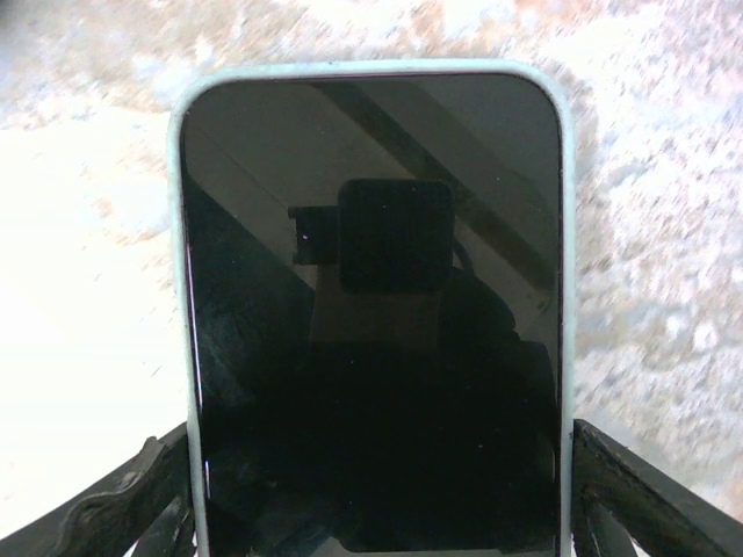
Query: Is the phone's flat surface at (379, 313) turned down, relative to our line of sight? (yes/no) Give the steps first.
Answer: Normal (right, down, forward): [0.01, 0.07, -1.00]
Result: Yes
